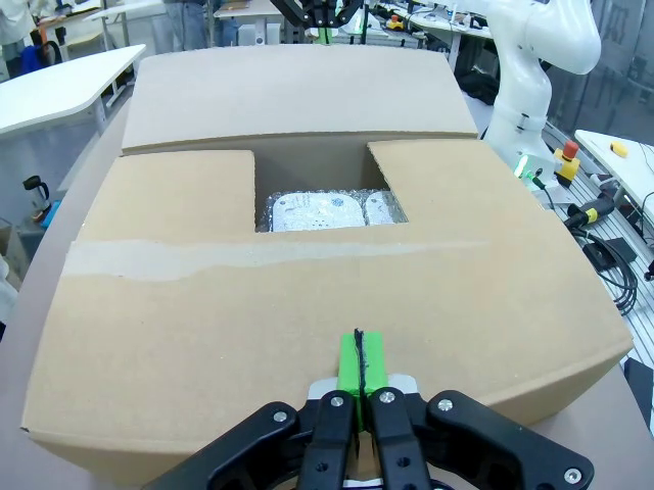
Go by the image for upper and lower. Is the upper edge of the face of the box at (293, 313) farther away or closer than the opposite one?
farther away
